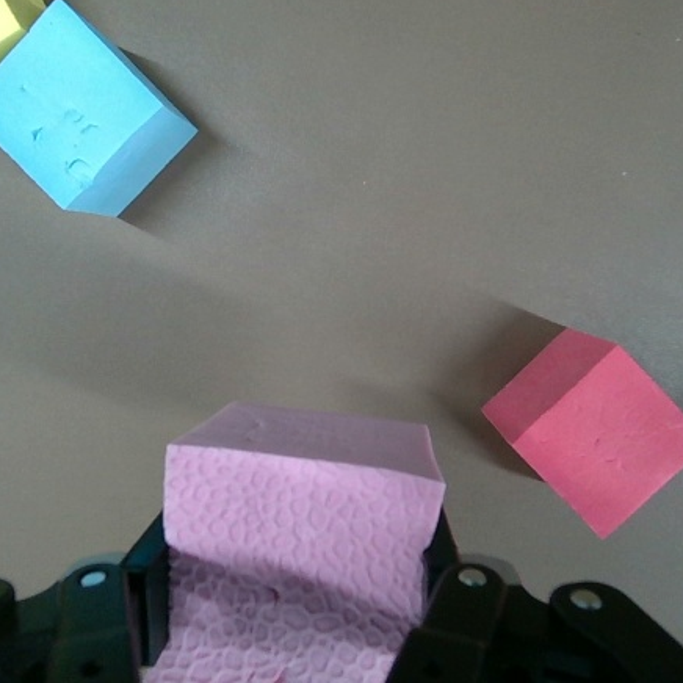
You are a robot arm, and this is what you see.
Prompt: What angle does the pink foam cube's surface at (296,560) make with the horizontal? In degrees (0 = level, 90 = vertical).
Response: 10 degrees

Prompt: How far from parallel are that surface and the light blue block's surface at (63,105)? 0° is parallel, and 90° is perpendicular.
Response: 11 degrees

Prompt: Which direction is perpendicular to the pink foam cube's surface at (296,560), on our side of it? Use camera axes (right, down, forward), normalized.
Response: x=-0.03, y=-0.03, z=-1.00

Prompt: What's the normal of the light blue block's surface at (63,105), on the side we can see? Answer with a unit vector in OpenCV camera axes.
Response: x=-0.04, y=0.16, z=-0.99

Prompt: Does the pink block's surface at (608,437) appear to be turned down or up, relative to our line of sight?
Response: down

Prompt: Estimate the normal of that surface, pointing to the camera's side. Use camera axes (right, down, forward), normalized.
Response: x=-0.04, y=0.15, z=-0.99

